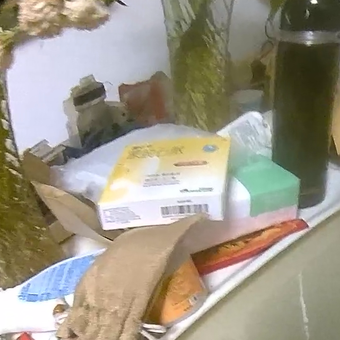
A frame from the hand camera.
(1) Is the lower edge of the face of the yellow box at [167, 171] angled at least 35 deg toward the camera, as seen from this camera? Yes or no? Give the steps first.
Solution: Normal (right, down, forward): [-0.13, -0.84, -0.52]
Result: yes
